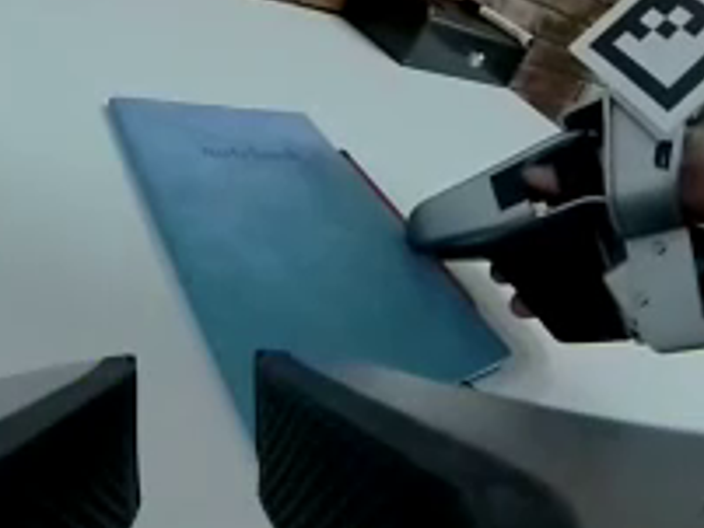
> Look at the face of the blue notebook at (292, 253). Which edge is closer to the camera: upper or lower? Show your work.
Normal (right, down, forward): (0.48, -0.64, -0.61)
Result: The lower edge.
